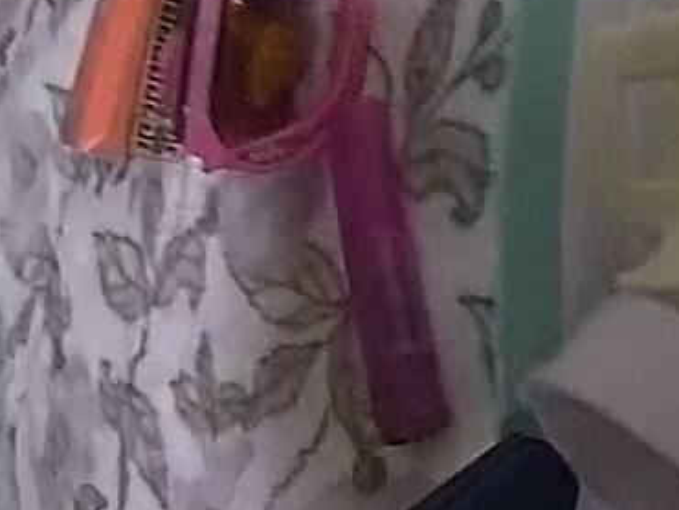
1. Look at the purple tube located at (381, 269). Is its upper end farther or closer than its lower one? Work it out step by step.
Ends: upper (355, 97); lower (420, 439)
Axis, lower to upper (right, down, forward): x=-0.14, y=-0.88, z=0.45
Result: Farther
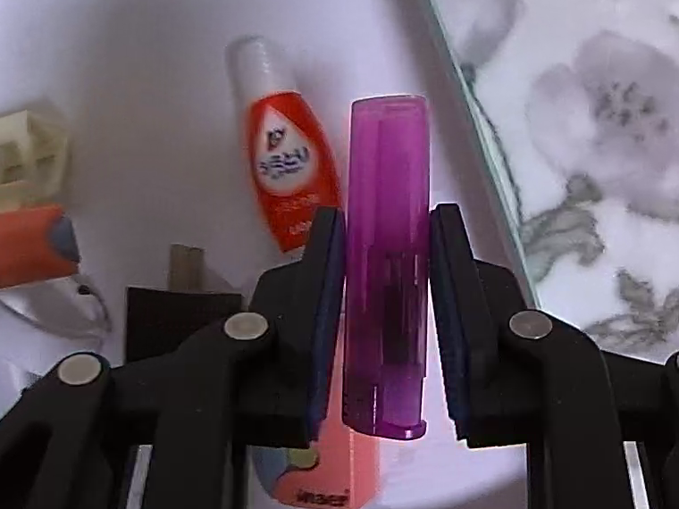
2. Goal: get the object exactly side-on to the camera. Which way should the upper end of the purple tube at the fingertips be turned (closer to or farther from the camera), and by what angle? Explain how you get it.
Ends: upper (393, 95); lower (377, 441)
Axis, lower to upper (right, down, forward): x=0.05, y=-1.00, z=-0.03
Result: Turn it 4 degrees farther from the camera
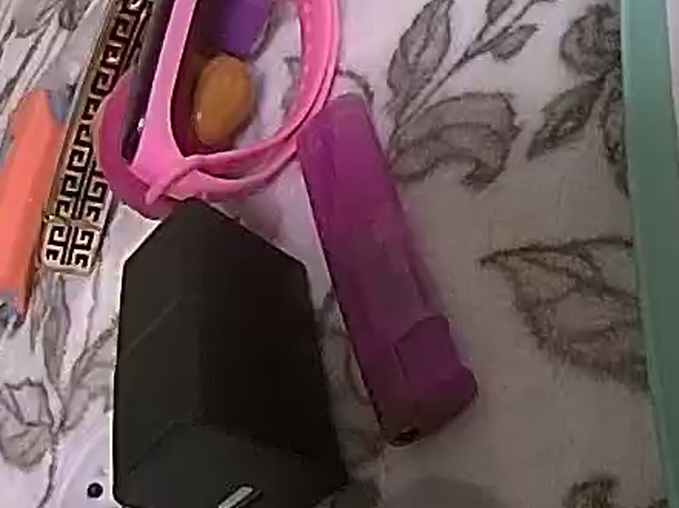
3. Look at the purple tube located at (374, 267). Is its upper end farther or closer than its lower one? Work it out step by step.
Ends: upper (328, 101); lower (433, 431)
Axis, lower to upper (right, down, forward): x=-0.24, y=-0.72, z=0.65
Result: Farther
